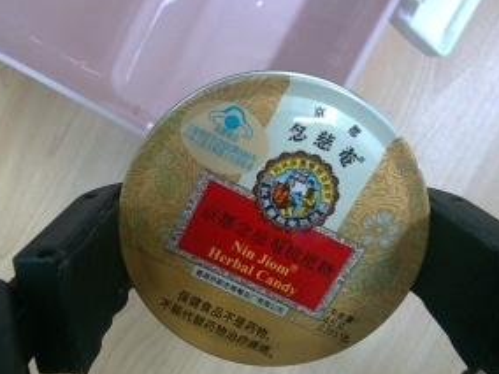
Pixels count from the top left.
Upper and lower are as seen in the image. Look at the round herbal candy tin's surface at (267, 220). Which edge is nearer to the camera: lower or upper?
Upper
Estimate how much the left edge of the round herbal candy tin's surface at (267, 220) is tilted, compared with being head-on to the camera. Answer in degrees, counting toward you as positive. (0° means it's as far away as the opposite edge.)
3
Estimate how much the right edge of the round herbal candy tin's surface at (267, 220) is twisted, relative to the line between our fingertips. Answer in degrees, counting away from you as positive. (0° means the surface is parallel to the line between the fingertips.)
-2
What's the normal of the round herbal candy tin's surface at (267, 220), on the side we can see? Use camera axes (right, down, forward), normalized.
[0.01, 0.24, -0.97]
